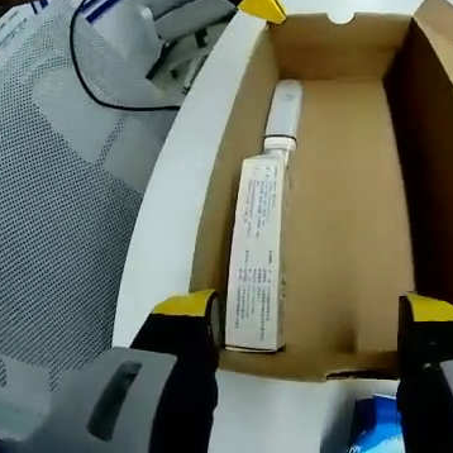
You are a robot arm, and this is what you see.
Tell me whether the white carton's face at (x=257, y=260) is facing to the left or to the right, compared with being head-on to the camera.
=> left
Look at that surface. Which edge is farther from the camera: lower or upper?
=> upper
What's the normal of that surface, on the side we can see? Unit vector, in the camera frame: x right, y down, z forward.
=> (-0.28, -0.38, -0.88)
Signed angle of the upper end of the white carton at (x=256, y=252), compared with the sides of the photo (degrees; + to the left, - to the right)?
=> -3
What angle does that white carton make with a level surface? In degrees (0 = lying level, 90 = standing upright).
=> 1 deg
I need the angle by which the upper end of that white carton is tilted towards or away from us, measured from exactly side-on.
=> 19 deg away
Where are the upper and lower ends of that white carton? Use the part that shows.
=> (x=264, y=152) and (x=253, y=351)
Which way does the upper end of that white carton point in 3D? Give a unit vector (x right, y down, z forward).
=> (0.13, -0.92, 0.36)
